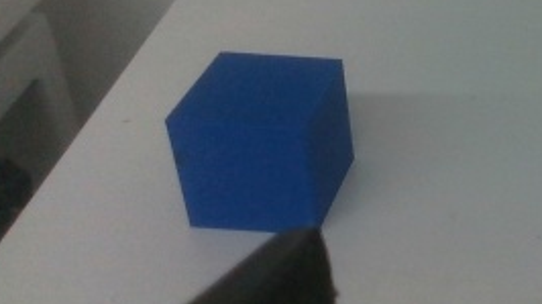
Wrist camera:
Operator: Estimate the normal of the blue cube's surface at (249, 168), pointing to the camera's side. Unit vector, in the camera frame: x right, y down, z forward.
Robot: (-0.33, 0.59, -0.74)
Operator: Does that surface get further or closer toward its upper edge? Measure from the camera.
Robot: Closer.
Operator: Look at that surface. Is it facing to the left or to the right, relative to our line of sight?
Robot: To the left.
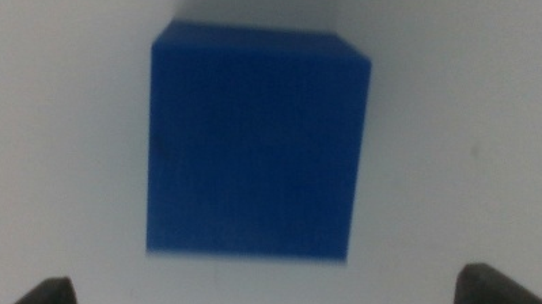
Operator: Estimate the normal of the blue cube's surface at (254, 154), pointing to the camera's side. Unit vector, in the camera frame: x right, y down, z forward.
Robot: (0.07, 0.27, -0.96)
